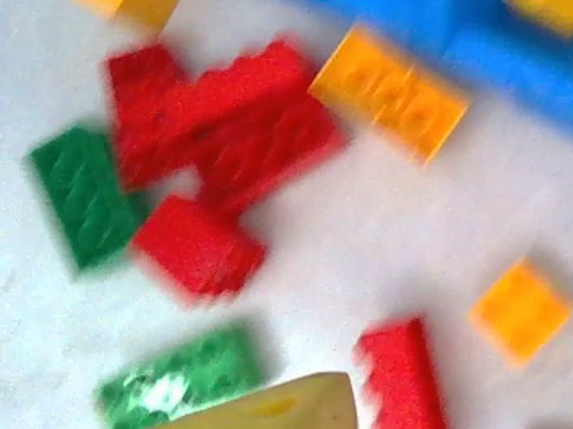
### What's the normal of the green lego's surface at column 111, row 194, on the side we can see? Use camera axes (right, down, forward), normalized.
(-0.38, -0.04, -0.93)

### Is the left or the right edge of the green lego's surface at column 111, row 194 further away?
The left edge

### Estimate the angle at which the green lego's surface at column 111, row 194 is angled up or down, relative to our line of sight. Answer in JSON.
{"direction": "up", "degrees": 5}

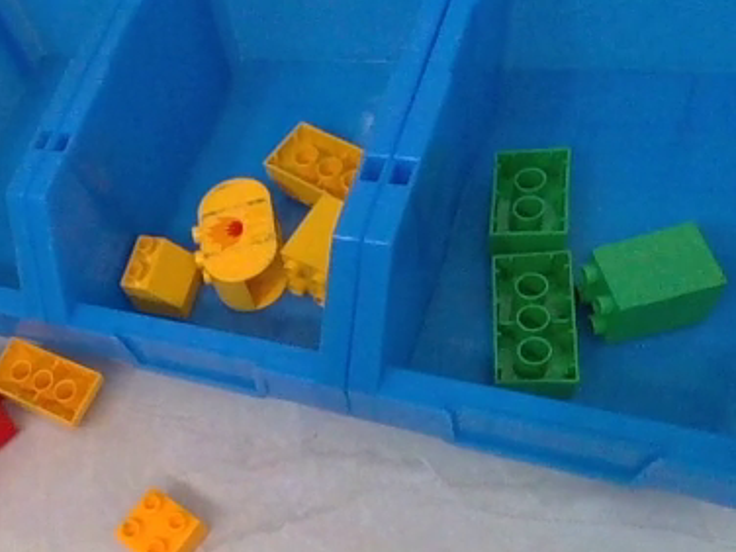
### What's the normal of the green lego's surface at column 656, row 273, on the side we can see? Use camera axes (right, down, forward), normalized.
(-0.06, -0.54, -0.84)

